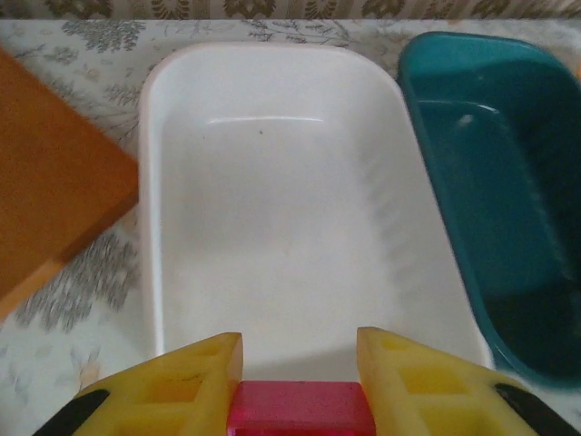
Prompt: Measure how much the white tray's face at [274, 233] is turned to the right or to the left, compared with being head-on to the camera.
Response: 9 degrees right.

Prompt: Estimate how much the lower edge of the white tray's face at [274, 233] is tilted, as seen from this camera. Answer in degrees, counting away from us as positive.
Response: -18

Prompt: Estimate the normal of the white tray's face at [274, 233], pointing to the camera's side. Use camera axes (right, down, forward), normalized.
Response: (0.20, -0.35, -0.92)

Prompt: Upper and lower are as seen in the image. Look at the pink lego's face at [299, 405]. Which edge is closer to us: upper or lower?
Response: Lower.

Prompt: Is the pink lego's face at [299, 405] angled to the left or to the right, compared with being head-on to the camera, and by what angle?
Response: 3 degrees right.

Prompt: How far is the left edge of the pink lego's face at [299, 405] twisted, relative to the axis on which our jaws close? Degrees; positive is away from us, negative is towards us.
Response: -3

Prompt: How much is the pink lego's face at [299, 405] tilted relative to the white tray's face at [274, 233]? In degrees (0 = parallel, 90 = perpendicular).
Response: 56 degrees.

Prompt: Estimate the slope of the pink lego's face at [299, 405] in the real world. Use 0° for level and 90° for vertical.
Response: 55 degrees.

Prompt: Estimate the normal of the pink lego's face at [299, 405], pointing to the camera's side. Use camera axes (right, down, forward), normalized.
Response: (0.02, -0.97, -0.24)

